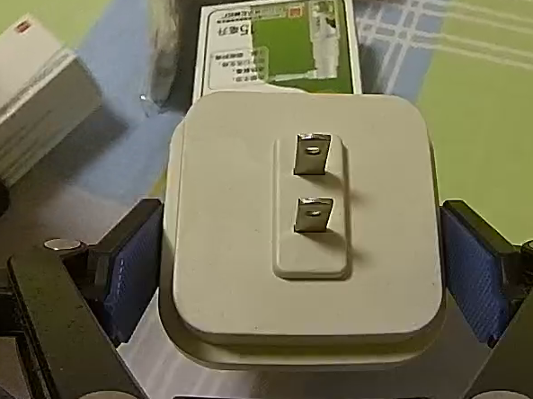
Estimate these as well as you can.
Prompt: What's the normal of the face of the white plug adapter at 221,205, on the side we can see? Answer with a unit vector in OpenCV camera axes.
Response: x=0.01, y=-0.37, z=-0.93

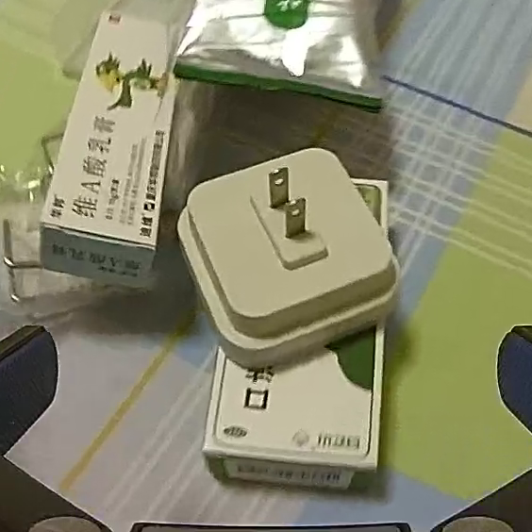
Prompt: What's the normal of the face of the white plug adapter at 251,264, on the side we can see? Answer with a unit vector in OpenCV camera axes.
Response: x=-0.06, y=-0.48, z=-0.87

